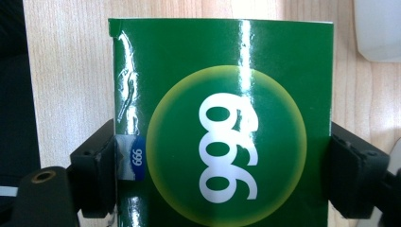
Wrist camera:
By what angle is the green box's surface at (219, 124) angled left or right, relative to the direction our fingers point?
Right by 1°.

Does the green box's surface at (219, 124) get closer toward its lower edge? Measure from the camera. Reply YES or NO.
NO

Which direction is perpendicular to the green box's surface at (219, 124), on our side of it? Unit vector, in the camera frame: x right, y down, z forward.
x=0.02, y=0.09, z=-1.00

